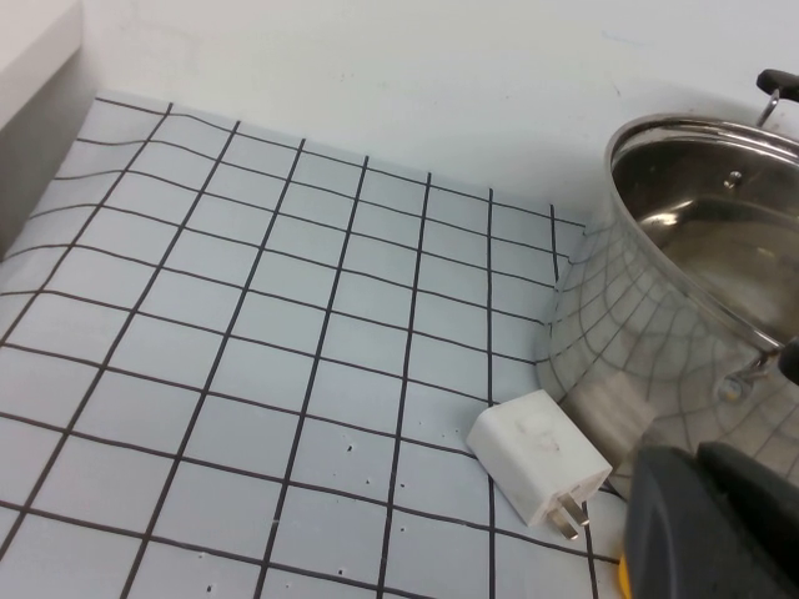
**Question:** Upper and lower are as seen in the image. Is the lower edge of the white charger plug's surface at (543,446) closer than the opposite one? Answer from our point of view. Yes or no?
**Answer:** yes

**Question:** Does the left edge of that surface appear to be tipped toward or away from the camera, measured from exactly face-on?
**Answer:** toward

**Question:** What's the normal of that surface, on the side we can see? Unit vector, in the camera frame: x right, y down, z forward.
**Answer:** x=0.24, y=-0.77, z=-0.60

